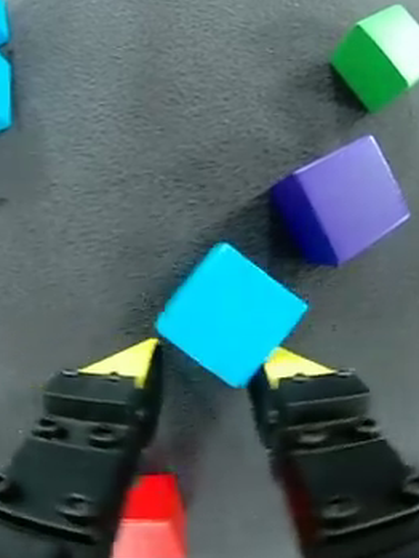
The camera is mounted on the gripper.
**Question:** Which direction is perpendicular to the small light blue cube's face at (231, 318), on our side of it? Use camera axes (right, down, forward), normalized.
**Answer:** [-0.04, 0.09, -1.00]

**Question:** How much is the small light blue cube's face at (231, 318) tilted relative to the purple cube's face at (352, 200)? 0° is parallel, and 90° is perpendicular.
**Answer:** 6 degrees

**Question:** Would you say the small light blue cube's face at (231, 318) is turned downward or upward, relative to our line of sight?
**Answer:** down

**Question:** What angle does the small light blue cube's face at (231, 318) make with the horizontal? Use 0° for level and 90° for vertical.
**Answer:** 6 degrees

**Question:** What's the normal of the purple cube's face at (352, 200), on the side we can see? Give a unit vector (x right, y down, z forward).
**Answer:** [0.06, 0.10, -0.99]

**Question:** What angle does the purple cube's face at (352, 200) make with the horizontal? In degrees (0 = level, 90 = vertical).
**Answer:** 0 degrees

